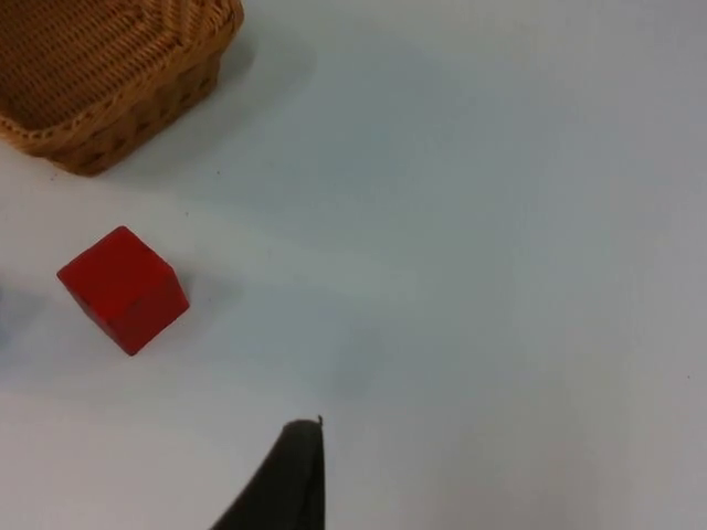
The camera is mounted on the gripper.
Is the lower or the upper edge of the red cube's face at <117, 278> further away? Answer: upper
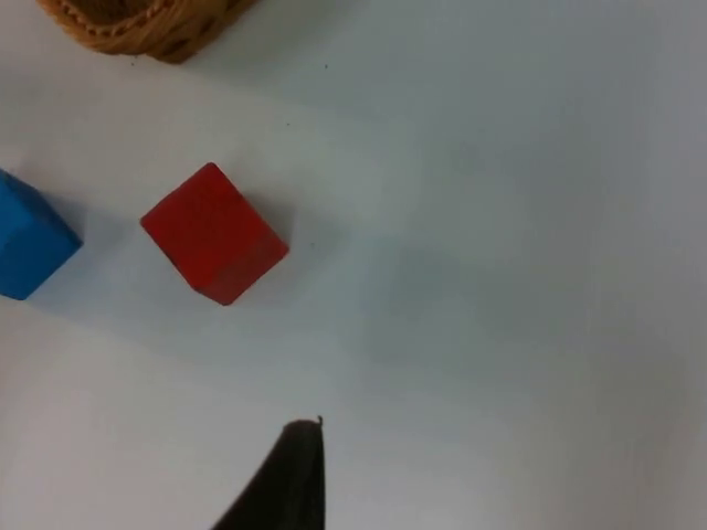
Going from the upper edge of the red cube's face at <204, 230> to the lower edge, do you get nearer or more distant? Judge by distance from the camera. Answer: nearer
